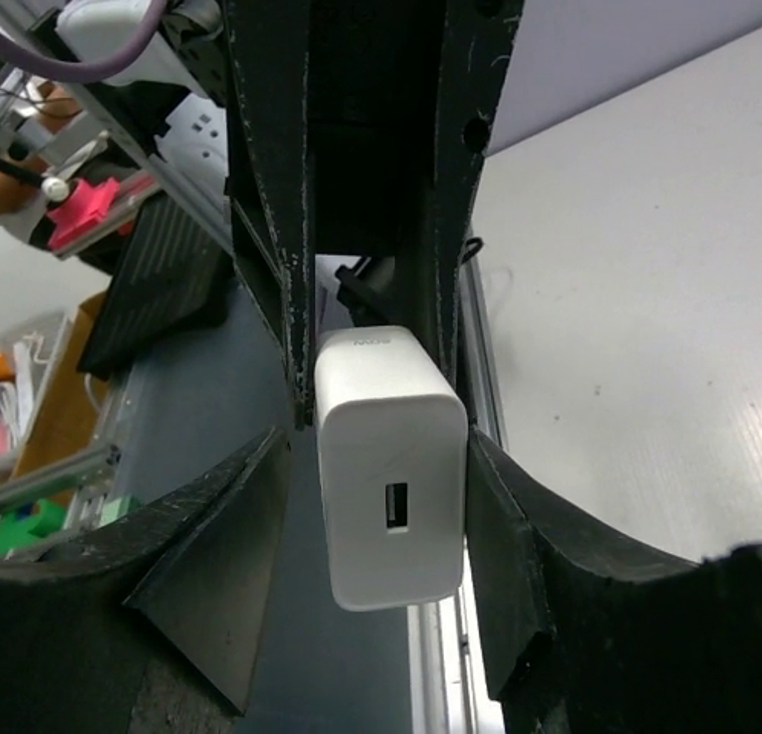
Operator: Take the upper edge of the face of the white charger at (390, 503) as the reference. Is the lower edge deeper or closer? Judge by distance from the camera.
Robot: Deeper
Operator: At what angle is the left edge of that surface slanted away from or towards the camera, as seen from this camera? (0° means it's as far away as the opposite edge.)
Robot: Towards by 7 degrees
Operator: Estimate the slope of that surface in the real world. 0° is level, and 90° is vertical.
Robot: 67 degrees
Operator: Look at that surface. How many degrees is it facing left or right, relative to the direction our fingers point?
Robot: Right by 8 degrees
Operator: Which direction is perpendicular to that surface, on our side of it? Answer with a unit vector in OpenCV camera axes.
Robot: [0.09, 0.33, -0.94]
